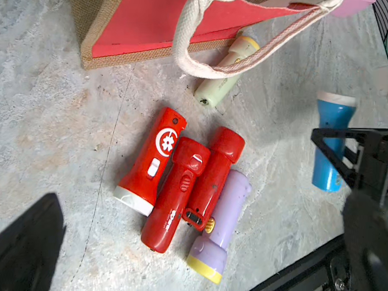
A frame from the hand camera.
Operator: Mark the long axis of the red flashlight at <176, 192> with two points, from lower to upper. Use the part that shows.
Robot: <151, 249> and <198, 142>
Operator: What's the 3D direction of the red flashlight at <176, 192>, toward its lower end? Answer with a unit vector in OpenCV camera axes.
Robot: (-0.44, 0.90, -0.09)
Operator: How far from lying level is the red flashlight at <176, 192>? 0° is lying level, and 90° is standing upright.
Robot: 4 degrees.
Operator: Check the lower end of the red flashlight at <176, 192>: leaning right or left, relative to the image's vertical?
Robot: Left.
